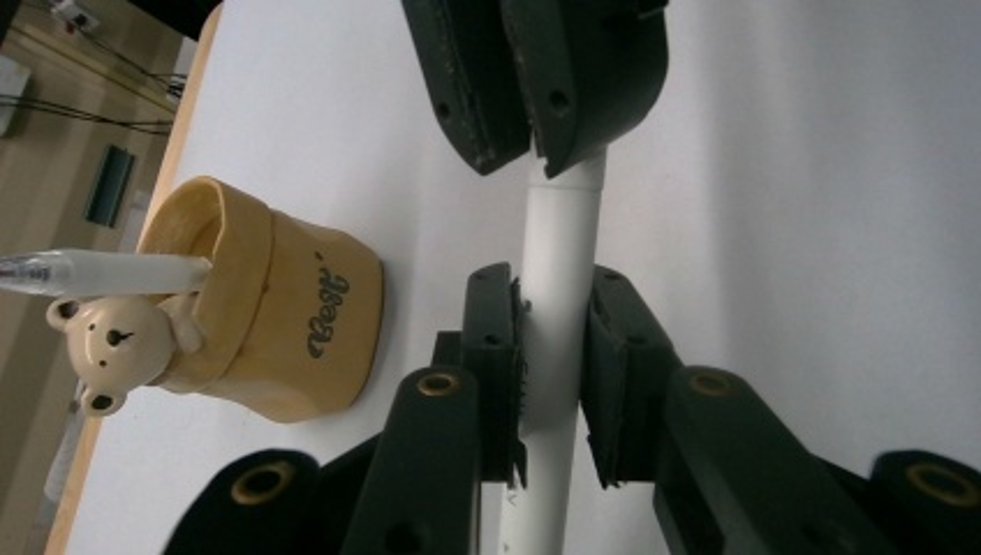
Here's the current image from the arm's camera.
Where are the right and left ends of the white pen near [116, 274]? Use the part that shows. [209, 276] and [0, 271]
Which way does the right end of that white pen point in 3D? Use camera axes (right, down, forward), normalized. (0.07, 0.01, 1.00)
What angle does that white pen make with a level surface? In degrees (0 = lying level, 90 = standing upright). 55°
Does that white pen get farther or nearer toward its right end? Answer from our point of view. farther
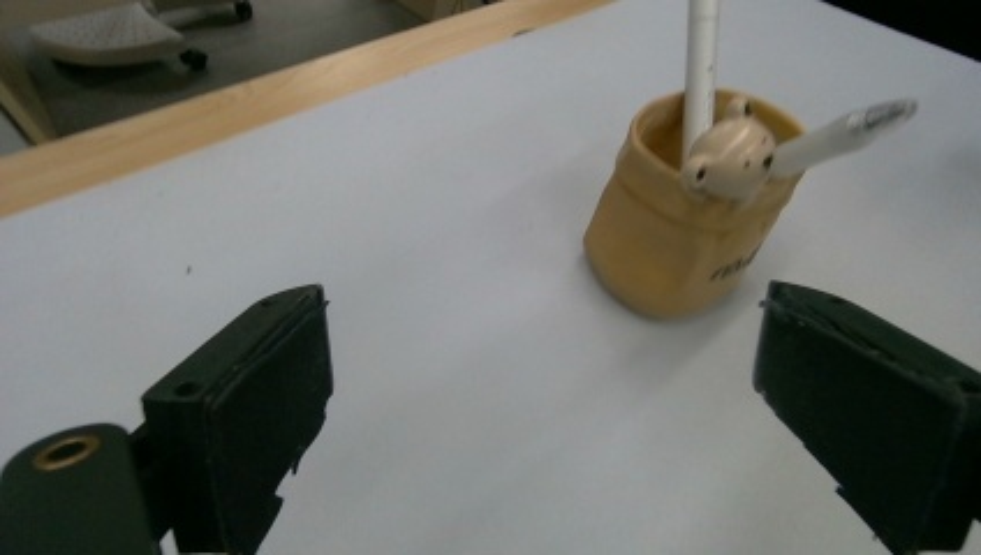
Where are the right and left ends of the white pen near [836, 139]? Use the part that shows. [915, 104] and [768, 168]
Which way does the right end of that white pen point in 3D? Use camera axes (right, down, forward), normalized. (0.25, -0.13, -0.96)
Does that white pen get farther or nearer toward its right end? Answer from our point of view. nearer
